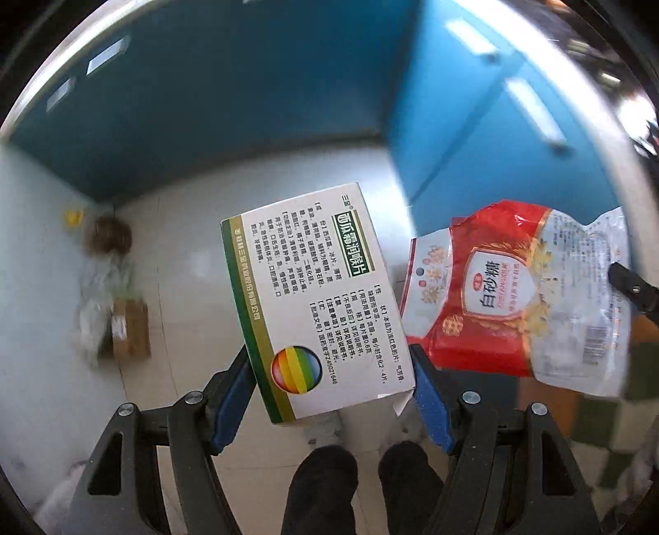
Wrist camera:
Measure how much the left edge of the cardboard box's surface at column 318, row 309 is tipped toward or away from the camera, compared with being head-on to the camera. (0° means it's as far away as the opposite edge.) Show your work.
Normal (right, down, forward): [0.00, -0.18, -0.98]
Result: 3° away from the camera.
